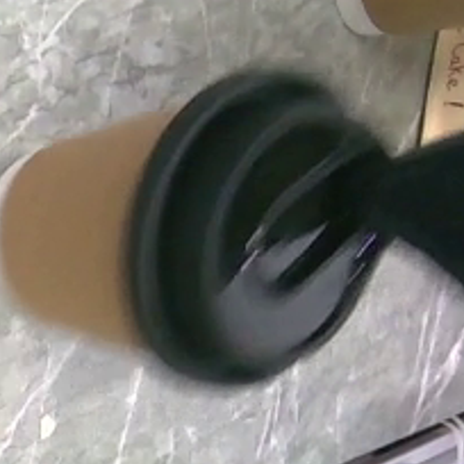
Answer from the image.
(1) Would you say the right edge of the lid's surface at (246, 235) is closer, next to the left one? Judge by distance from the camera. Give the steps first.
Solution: Normal (right, down, forward): x=0.73, y=0.08, z=-0.68
Result: no
